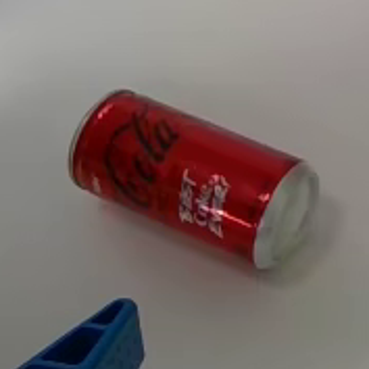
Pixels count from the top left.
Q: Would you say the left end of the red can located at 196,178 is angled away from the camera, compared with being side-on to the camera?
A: yes
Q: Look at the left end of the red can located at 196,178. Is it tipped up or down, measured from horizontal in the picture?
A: up
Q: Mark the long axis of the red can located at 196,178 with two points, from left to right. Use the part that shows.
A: 80,126 and 306,228
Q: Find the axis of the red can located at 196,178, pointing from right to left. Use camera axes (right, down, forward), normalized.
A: [-0.82, -0.39, 0.42]
